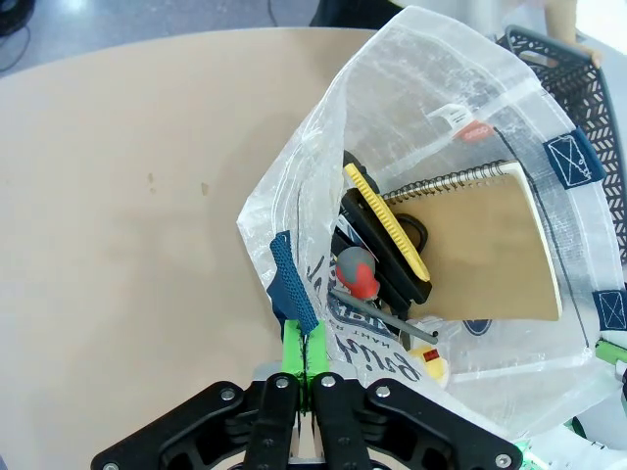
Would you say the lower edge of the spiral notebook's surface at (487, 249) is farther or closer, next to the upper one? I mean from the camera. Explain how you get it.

Normal (right, down, forward): (-0.70, 0.49, -0.51)
Result: farther

